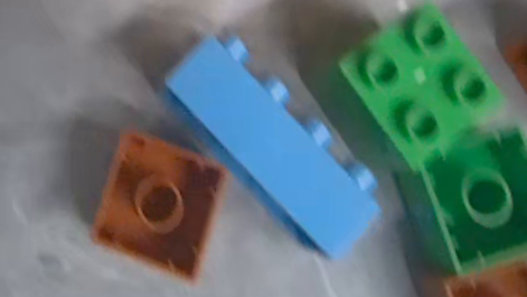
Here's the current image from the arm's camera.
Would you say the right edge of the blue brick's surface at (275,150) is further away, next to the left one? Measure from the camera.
Yes.
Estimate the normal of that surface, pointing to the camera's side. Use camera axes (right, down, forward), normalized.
[0.18, -0.01, -0.98]
